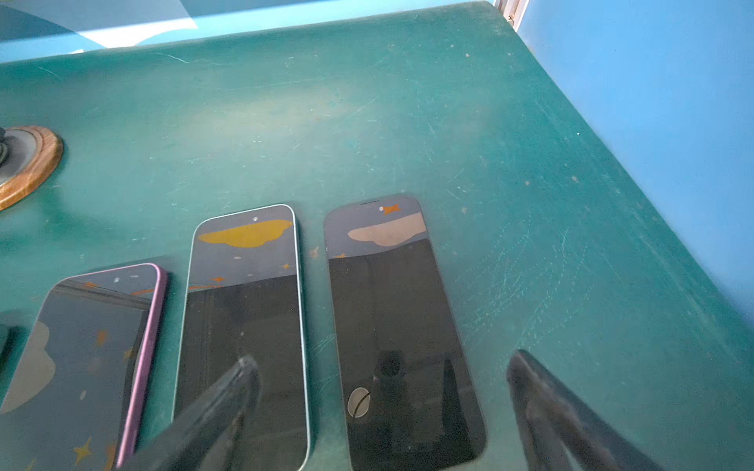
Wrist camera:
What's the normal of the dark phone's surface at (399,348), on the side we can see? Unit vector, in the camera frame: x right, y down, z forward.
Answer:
x=-0.03, y=-0.43, z=-0.90
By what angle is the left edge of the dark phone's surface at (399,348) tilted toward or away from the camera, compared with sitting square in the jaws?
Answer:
2 deg away
